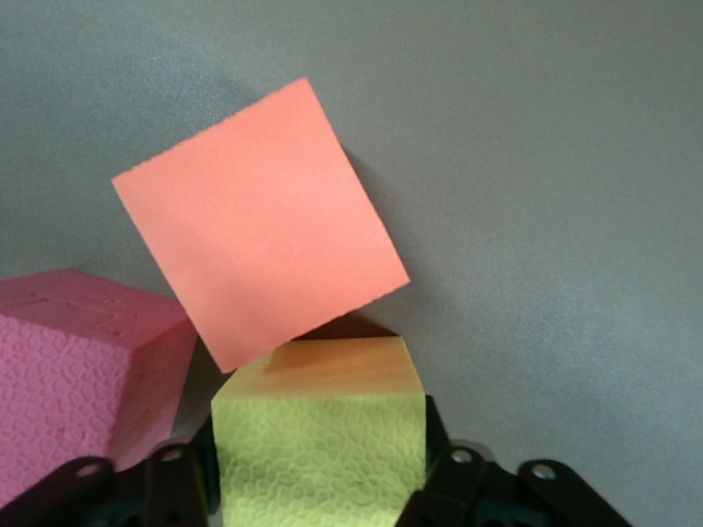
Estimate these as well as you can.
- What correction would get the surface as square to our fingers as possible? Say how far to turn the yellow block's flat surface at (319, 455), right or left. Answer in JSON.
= {"turn": "right", "degrees": 1}
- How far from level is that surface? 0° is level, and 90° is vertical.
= 1 degree
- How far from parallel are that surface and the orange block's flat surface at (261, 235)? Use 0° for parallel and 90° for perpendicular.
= 2 degrees
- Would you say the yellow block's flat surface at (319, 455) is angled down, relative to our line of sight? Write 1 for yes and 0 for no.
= 1
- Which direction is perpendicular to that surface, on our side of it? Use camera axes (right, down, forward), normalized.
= [-0.03, 0.07, -1.00]
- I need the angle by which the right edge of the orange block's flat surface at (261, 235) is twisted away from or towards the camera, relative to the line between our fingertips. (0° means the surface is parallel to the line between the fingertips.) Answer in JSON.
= {"direction": "none", "degrees": 0}
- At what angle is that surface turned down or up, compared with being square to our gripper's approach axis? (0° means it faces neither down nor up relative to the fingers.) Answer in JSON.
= {"direction": "down", "degrees": 1}
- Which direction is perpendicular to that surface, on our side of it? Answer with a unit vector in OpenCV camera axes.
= [0.00, 0.09, -1.00]
